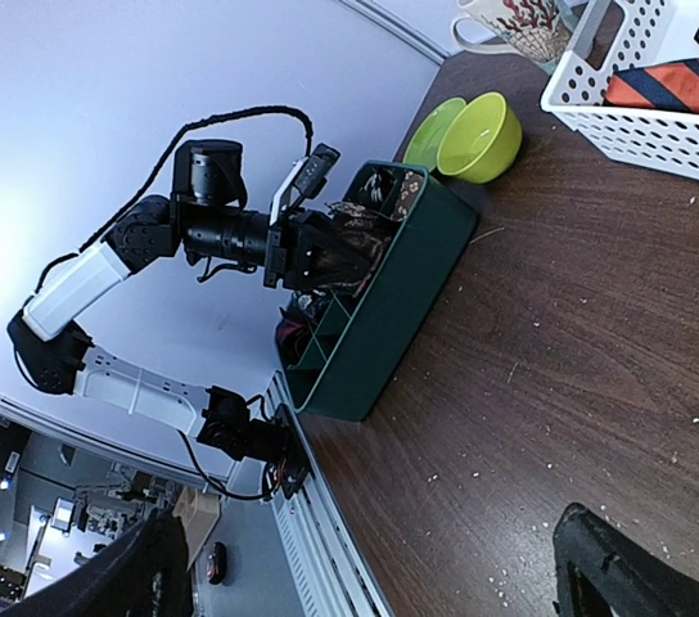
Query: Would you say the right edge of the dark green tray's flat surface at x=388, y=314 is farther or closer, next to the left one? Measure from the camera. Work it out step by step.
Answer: Normal (right, down, forward): (0.34, 0.40, -0.85)
Result: farther
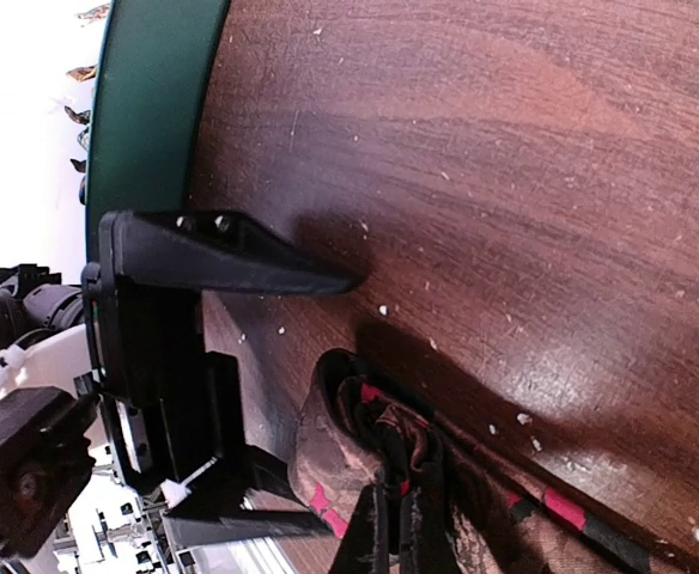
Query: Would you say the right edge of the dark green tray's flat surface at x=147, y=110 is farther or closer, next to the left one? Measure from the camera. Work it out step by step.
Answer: Normal (right, down, forward): (0.61, 0.56, -0.56)
Result: farther
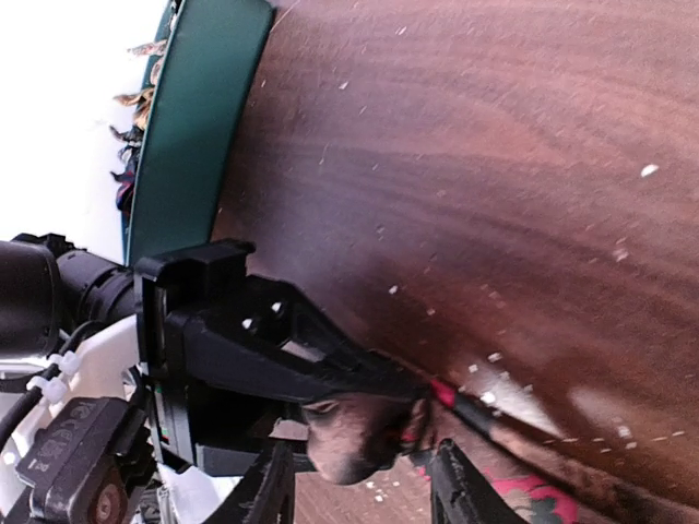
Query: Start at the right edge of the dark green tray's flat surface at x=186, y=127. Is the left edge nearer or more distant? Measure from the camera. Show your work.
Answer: Normal (right, down, forward): (0.62, 0.51, -0.60)
Result: nearer
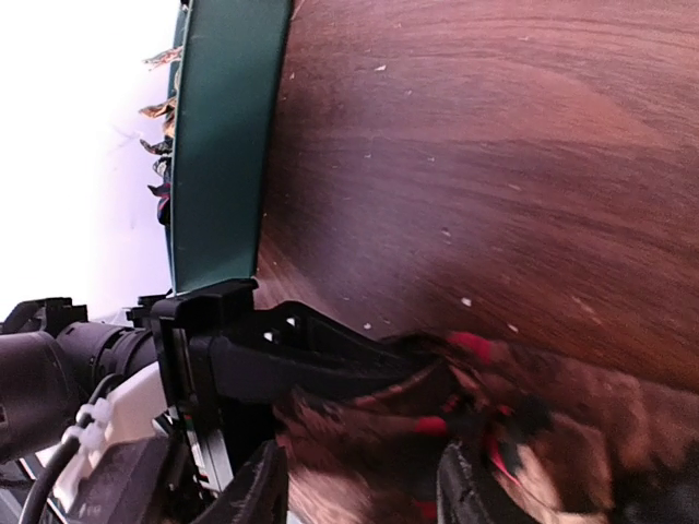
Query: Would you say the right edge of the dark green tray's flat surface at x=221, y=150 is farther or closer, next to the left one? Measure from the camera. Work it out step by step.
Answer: Normal (right, down, forward): (0.56, 0.47, -0.68)
Result: farther
